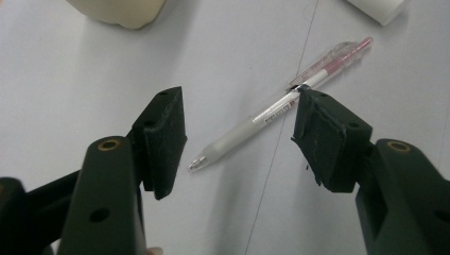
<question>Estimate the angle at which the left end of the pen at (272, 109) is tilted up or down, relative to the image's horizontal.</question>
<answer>37° down</answer>
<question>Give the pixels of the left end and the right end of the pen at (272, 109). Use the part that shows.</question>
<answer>(190, 171) and (369, 35)</answer>
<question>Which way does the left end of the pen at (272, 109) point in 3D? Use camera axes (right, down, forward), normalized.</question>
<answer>(-0.80, 0.60, 0.00)</answer>
